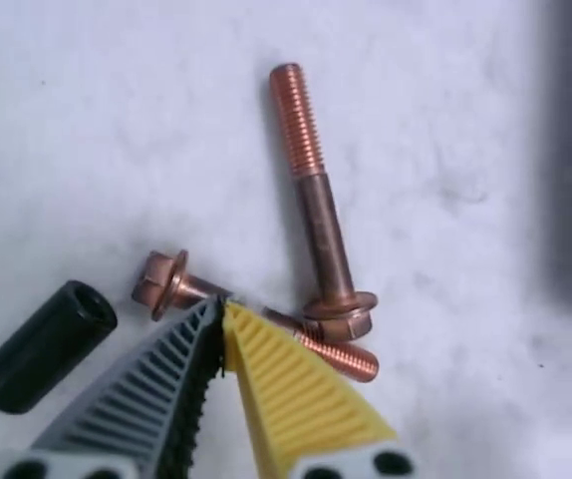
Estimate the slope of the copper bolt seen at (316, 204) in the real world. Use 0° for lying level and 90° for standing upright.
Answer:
5 deg
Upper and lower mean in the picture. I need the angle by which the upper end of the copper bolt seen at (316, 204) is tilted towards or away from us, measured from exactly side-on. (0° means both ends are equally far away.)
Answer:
towards by 3 deg
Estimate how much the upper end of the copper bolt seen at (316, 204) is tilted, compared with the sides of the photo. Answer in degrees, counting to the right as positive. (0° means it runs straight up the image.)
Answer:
-14
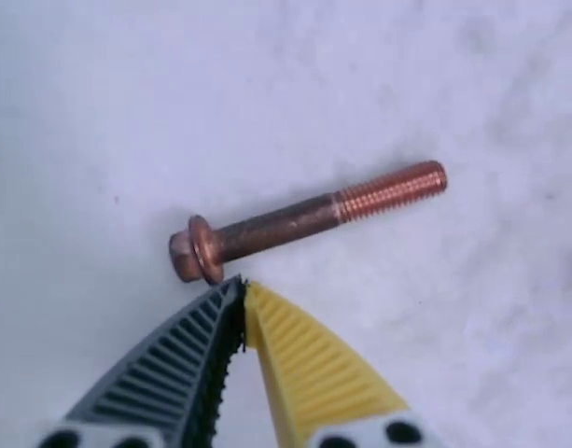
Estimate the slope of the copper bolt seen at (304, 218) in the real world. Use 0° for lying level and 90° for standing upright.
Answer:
3 deg
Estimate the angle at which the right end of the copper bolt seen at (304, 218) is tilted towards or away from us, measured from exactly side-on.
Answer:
towards by 3 deg
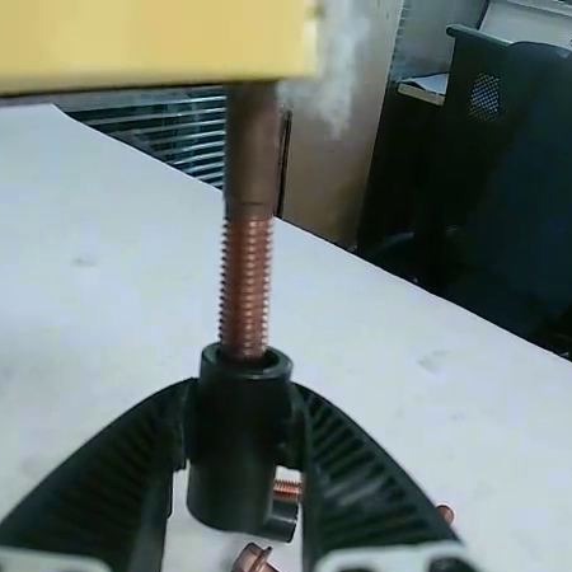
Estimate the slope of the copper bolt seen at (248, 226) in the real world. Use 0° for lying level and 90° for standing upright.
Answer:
74 deg
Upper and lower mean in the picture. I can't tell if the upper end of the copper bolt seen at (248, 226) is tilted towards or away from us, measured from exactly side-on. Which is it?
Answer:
towards
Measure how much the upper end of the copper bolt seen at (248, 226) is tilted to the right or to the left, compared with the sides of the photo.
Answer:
right by 3 deg
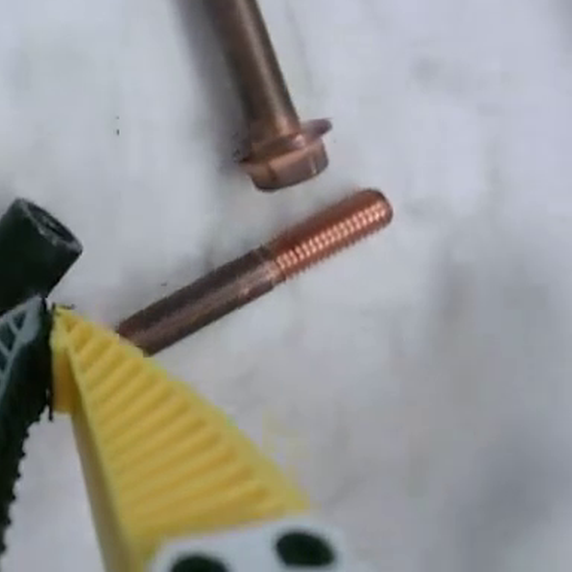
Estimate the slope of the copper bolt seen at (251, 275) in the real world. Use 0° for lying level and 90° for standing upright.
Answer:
3 deg
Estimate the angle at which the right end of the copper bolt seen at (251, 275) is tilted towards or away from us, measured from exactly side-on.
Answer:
away by 8 deg
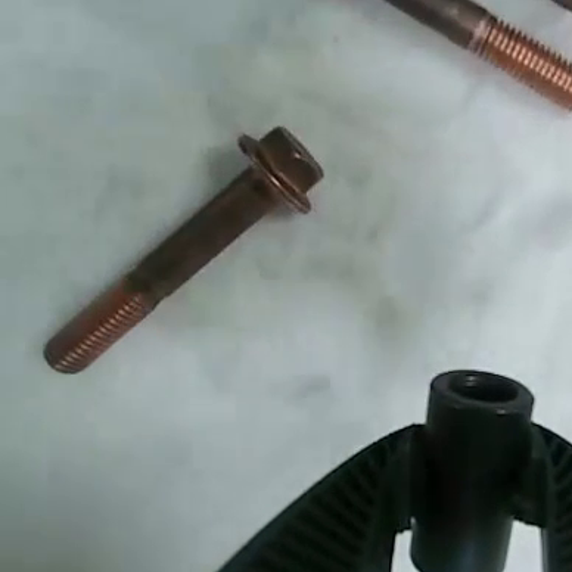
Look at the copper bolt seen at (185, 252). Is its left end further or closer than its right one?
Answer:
further
